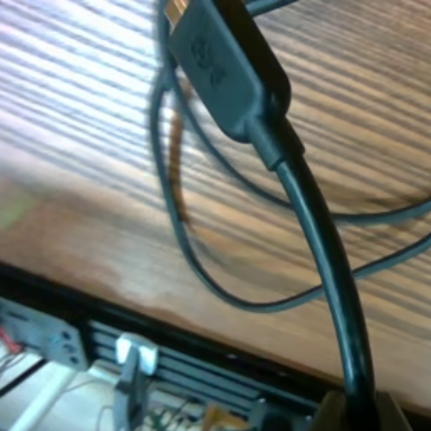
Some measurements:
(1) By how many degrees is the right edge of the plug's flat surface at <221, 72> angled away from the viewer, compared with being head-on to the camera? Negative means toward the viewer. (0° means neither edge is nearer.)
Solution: -54
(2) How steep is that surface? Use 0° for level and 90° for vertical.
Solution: 32 degrees.
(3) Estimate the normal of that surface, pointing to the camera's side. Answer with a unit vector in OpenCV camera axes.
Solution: [-0.81, 0.24, -0.53]
